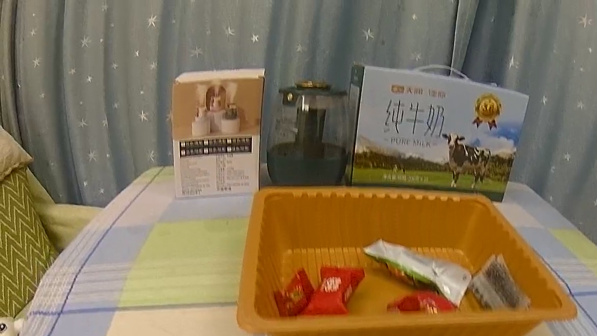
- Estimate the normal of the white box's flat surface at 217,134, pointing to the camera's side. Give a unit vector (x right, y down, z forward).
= x=0.07, y=0.28, z=-0.96
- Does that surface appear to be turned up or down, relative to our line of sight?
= Down.
